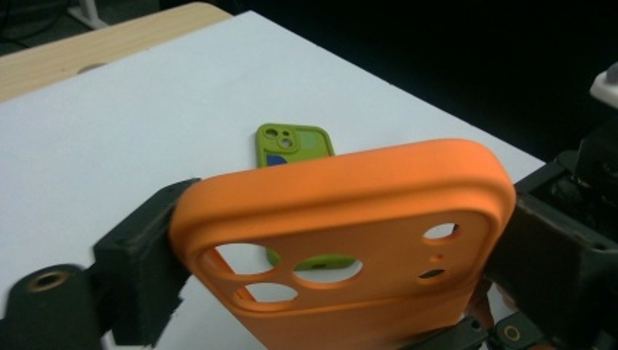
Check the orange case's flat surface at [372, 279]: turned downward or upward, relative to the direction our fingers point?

Down

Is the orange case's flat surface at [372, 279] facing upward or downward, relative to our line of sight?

Down

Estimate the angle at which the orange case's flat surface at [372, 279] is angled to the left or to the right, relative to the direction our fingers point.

2 degrees right

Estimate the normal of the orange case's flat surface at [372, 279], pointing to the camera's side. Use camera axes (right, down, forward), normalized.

[0.03, 0.70, -0.71]

